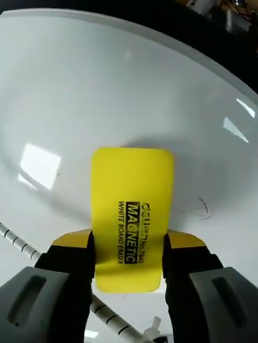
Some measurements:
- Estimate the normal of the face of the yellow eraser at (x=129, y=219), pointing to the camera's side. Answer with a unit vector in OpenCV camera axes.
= [0.04, 0.04, -1.00]
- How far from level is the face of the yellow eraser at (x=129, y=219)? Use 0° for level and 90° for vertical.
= 7°
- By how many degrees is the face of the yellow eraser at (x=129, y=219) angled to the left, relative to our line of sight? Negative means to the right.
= -3
